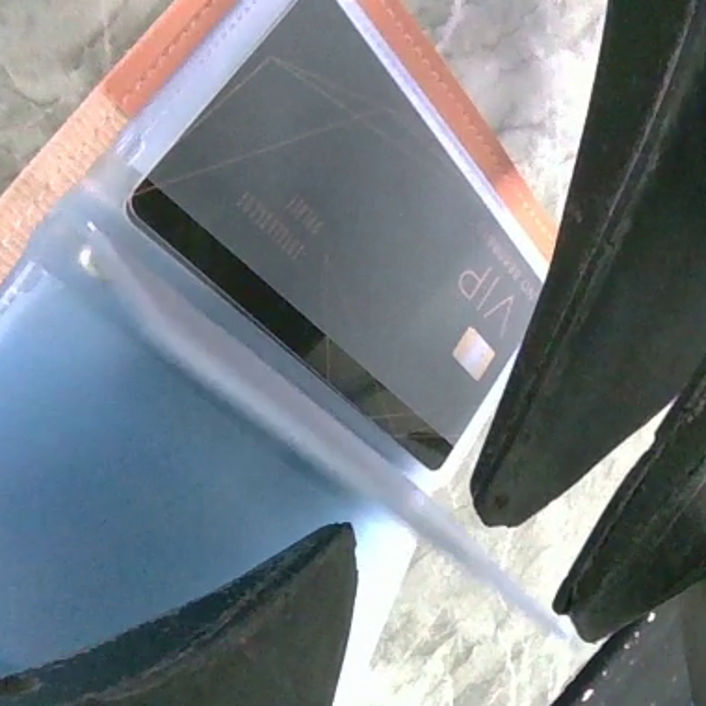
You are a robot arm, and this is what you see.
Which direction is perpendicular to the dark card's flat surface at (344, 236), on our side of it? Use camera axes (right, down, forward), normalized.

(0.55, 0.09, -0.83)

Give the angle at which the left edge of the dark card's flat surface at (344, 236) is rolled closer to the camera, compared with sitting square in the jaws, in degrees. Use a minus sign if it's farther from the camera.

47

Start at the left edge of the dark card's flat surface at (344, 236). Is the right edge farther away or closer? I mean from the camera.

Farther away.

